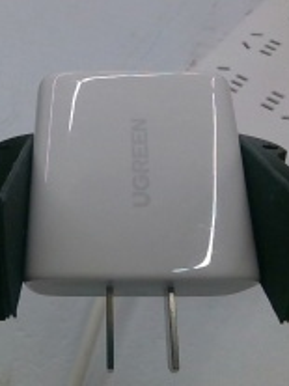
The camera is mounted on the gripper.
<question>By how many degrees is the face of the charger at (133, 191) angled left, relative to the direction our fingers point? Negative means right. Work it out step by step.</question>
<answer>Normal (right, down, forward): [0.06, -0.33, -0.94]
Fingers: [-0.11, -0.37, 0.92]
Result: 3</answer>
